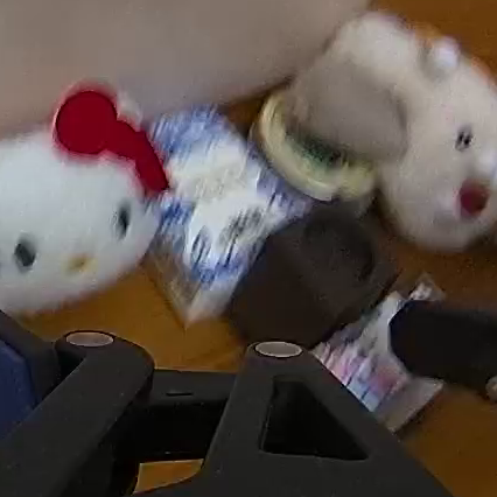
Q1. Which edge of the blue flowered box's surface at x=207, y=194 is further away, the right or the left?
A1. Right.

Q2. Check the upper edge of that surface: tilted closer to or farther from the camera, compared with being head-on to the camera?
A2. Farther.

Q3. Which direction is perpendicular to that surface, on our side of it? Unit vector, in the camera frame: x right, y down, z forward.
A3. x=0.33, y=-0.59, z=-0.74

